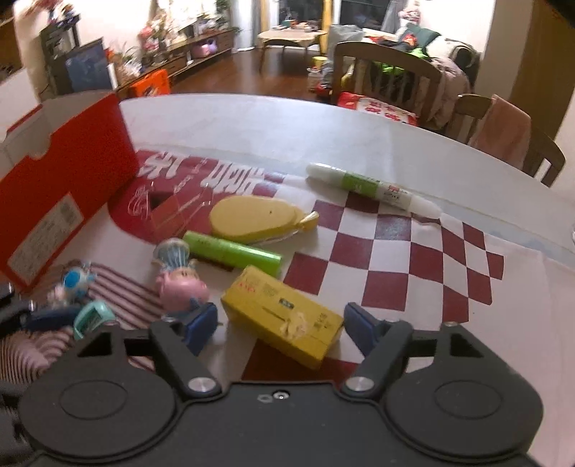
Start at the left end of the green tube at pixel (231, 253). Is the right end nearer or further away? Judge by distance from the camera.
Nearer

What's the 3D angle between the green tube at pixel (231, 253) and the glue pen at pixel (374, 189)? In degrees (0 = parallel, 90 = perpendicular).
14°

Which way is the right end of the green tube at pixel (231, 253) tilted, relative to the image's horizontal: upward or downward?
Down

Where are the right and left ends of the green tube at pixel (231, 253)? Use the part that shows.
(280, 265) and (182, 240)

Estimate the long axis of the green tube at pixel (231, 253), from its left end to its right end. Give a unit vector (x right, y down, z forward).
(0.96, 0.21, -0.16)

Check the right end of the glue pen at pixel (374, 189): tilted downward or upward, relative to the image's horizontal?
Down

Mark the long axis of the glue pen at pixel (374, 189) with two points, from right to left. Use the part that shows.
(440, 214) and (306, 167)

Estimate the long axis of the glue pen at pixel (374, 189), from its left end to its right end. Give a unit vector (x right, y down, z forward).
(0.87, 0.35, -0.35)

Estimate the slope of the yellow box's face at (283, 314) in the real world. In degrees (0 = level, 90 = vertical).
3°

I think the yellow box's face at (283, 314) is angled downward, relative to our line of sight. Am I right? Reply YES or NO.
NO

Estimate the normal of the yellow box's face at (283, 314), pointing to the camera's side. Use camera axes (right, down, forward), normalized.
(0.01, -0.61, -0.79)

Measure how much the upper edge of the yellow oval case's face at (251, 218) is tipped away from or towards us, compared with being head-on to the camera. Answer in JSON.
{"direction": "away", "degrees": 42}

